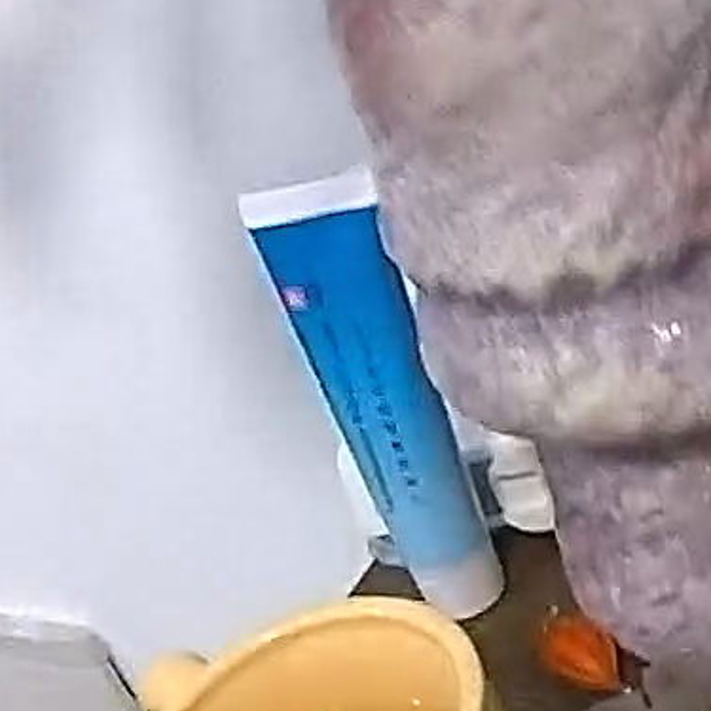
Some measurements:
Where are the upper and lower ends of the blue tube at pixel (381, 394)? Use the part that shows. (295, 170) and (478, 615)
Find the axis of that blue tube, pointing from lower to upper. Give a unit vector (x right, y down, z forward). x=-0.37, y=-0.84, z=-0.38
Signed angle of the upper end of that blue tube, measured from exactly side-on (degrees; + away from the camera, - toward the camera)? -25
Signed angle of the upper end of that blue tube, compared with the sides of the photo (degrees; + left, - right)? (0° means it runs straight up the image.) 22
